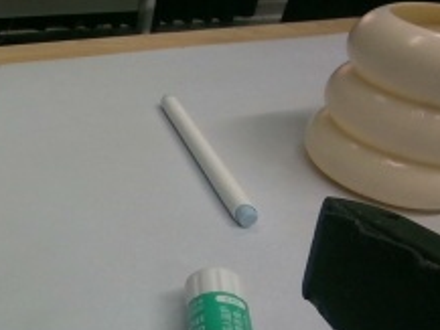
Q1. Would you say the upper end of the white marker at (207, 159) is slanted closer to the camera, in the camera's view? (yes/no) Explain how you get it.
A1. Ends: upper (165, 96); lower (251, 225)
Axis, lower to upper (right, down, forward): (-0.38, -0.58, 0.72)
Result: no

